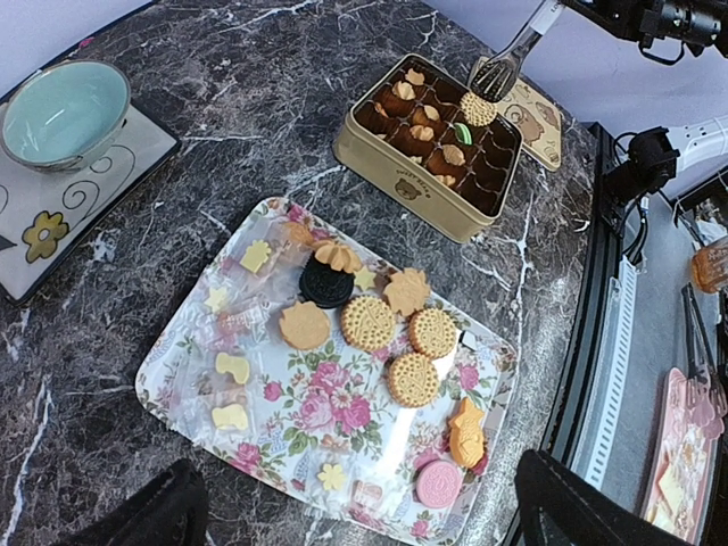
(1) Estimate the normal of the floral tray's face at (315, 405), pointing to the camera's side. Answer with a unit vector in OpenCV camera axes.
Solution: (0.38, -0.31, -0.87)
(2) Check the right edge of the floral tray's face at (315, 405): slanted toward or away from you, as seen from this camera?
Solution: away
